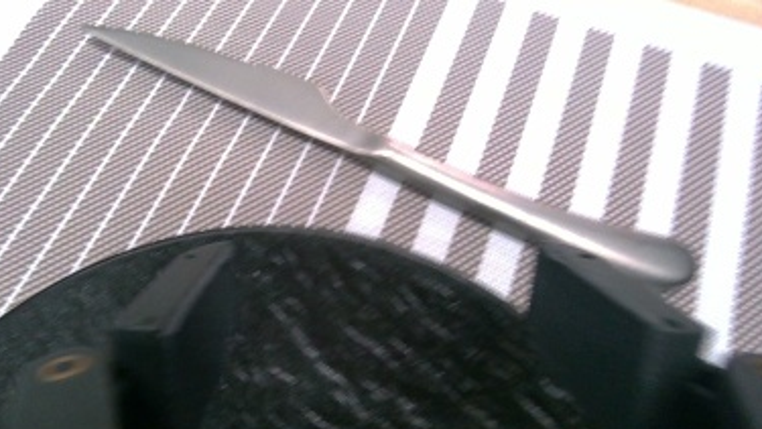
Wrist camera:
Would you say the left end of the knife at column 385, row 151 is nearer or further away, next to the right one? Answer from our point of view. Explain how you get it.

Ends: left column 89, row 16; right column 682, row 289
Axis, right to left (right, down, forward): (-0.89, -0.44, 0.10)
Result: Further away

